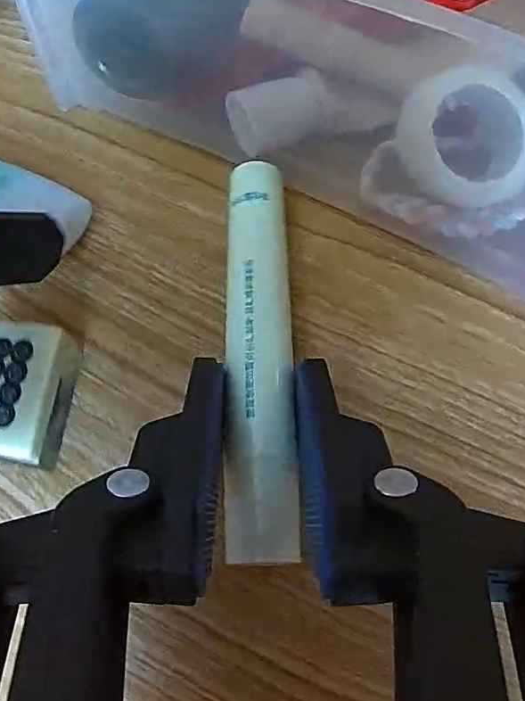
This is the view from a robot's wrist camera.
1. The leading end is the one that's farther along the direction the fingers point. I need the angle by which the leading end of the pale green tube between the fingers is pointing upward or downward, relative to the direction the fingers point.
Upward by 38°
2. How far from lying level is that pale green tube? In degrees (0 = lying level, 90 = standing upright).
1°
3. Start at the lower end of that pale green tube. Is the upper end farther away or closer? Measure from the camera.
Farther away
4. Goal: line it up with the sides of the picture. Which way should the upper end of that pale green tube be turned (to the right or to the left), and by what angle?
Turn it to the right by 2°
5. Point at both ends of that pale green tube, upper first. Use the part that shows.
column 254, row 161 and column 264, row 565
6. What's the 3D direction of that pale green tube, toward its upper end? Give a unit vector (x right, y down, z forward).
[-0.03, -0.90, 0.44]
